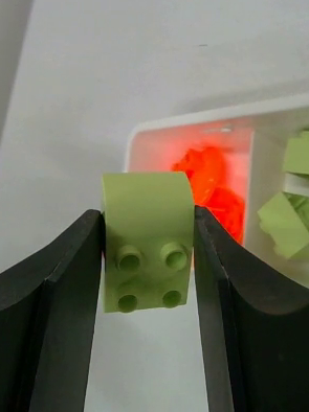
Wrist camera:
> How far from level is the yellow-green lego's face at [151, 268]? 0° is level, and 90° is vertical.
66 degrees
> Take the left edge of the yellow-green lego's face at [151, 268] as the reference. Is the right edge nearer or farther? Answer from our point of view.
Farther
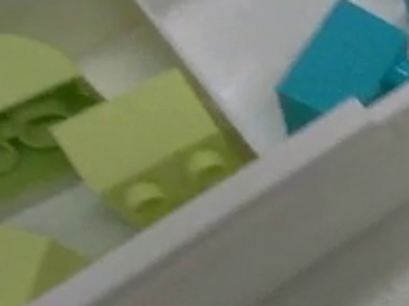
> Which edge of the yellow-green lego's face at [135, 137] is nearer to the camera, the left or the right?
Right
